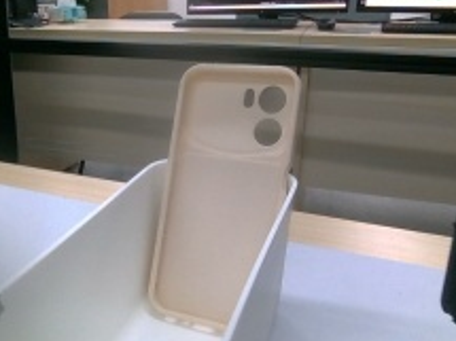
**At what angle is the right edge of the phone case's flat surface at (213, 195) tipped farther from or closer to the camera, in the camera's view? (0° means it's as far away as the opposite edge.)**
Closer by 13 degrees

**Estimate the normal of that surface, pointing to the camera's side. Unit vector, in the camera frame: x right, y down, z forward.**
[-0.19, -0.09, -0.98]

